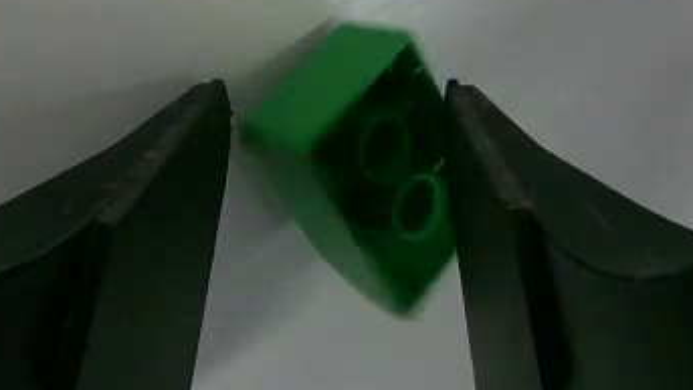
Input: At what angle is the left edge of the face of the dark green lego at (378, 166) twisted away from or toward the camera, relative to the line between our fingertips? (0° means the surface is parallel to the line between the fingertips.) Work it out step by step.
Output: Normal (right, down, forward): x=0.57, y=0.29, z=-0.77
Line between the fingertips: x=1.00, y=-0.01, z=-0.03
Result: 36° toward
